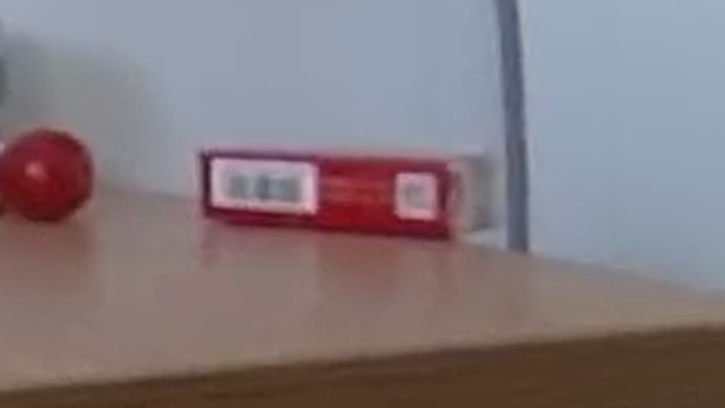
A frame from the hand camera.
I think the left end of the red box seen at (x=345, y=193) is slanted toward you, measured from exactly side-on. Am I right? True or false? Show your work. Ends: left (x=198, y=185); right (x=490, y=203)
Axis, right to left (right, down, forward): x=-0.93, y=-0.03, z=0.36
Result: False.
